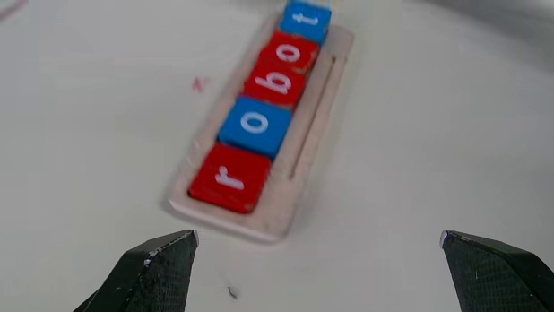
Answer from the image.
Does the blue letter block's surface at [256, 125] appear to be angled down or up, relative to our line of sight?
Up.
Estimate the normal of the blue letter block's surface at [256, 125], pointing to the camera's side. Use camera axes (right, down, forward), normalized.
x=0.15, y=-0.60, z=-0.79
